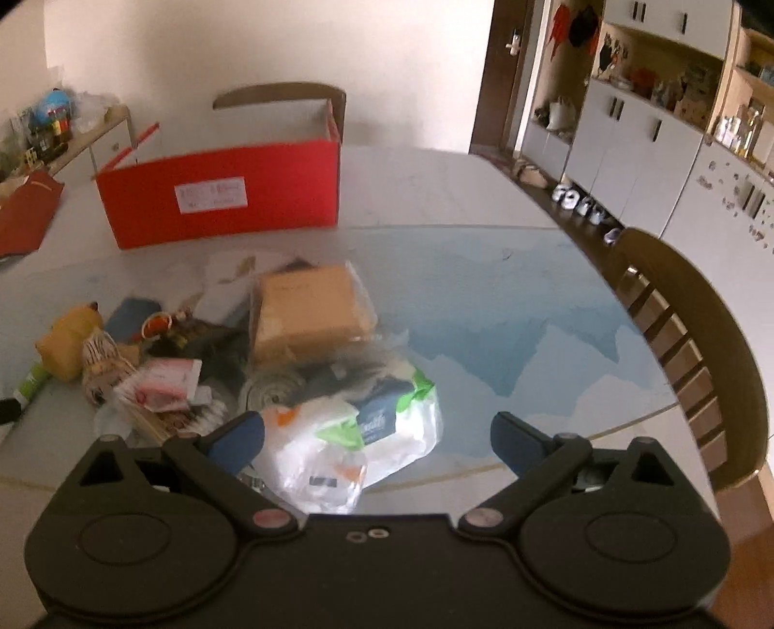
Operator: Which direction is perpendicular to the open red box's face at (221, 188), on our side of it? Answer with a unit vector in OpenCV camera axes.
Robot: [0.16, 0.75, -0.64]
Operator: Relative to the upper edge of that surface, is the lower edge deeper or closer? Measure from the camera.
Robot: deeper
